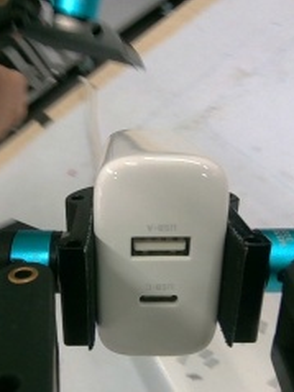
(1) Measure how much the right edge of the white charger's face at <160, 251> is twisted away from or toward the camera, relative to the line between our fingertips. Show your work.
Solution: Normal (right, down, forward): x=0.08, y=0.25, z=-0.97
Line between the fingertips: x=0.99, y=0.01, z=0.11
Result: 1° toward the camera
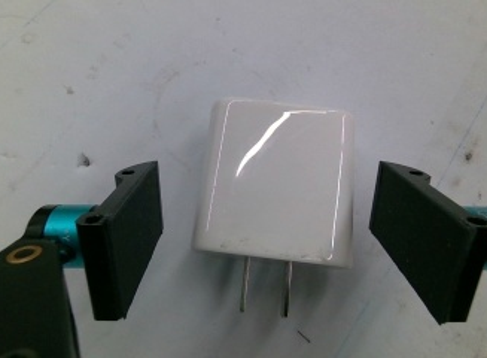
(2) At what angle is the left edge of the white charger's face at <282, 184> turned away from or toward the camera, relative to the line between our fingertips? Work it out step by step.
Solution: Normal (right, down, forward): x=0.03, y=-0.27, z=-0.96
Line between the fingertips: x=1.00, y=0.00, z=0.02
Result: 1° toward the camera
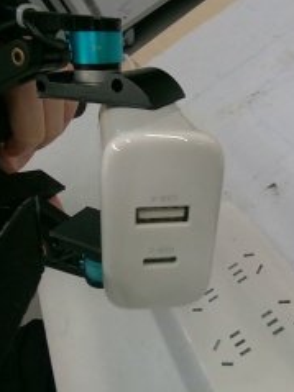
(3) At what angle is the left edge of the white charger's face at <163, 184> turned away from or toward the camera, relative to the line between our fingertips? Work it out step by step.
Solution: Normal (right, down, forward): x=0.15, y=0.38, z=-0.91
Line between the fingertips: x=1.00, y=0.01, z=0.04
Result: 6° toward the camera
